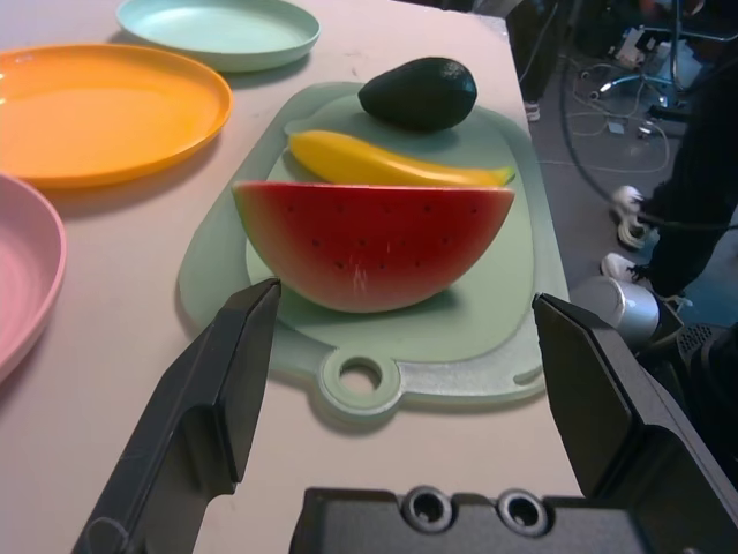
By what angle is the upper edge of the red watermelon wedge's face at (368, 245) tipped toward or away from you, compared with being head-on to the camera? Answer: Toward me by 20°
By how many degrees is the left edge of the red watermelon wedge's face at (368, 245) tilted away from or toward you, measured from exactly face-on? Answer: Toward me by 15°
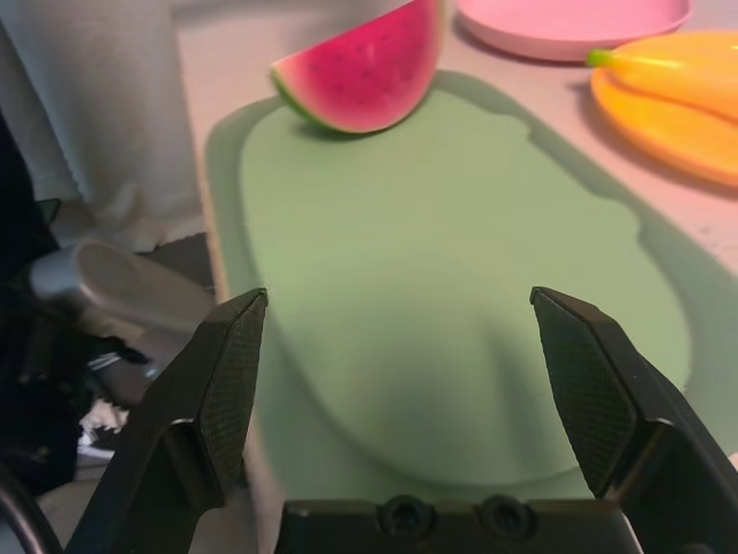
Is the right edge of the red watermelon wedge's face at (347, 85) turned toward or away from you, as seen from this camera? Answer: Away from me
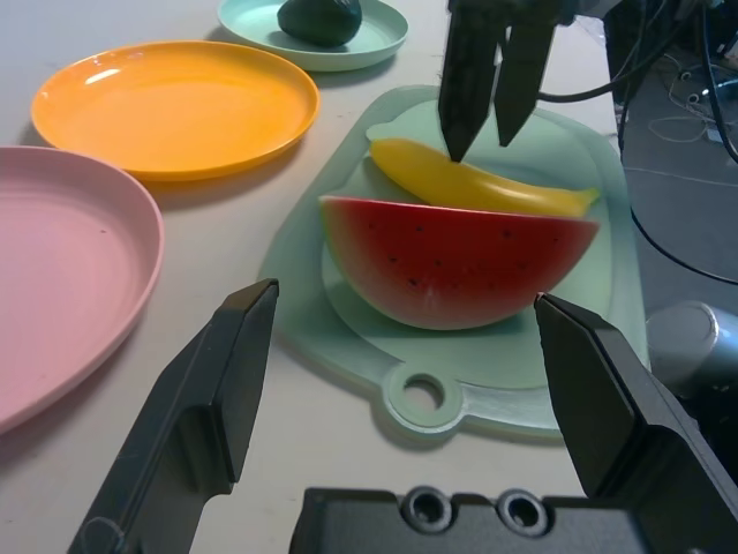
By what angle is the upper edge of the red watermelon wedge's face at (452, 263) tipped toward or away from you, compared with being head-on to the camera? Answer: Toward me by 25°
